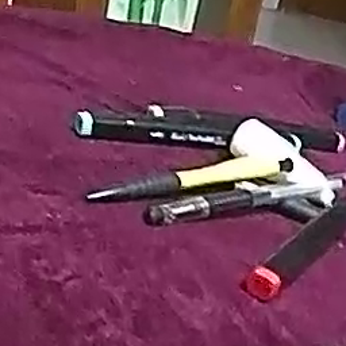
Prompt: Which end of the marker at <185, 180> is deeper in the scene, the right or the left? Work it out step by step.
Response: Ends: right <284, 163>; left <87, 201>
Axis, left to right (right, down, forward): [0.79, -0.18, 0.58]
Result: Right

